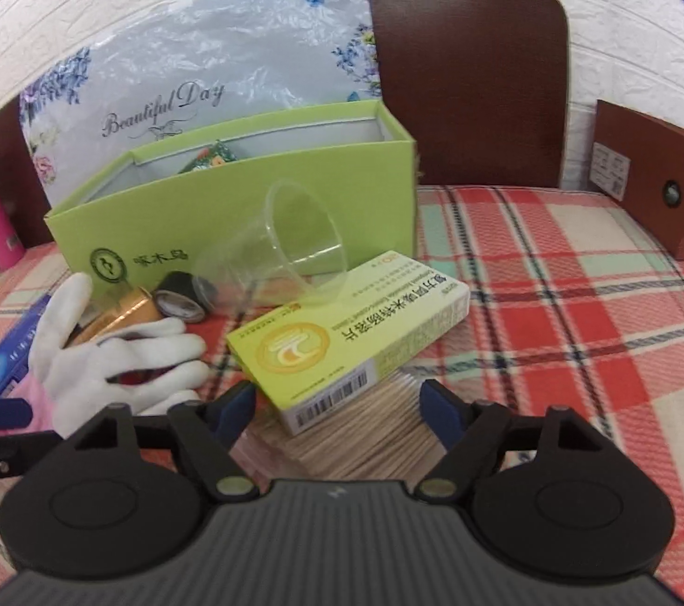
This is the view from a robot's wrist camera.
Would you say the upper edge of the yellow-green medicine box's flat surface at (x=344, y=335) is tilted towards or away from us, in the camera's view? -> away
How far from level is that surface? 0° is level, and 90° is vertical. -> 5 degrees
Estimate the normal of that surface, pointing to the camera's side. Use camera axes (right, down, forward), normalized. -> [-0.12, -0.77, -0.63]
